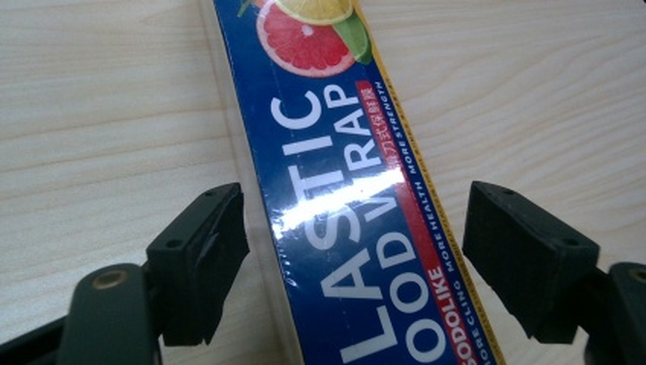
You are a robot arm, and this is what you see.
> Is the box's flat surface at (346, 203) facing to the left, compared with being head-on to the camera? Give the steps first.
Normal (right, down, forward): x=0.18, y=-0.33, z=-0.92
Result: No
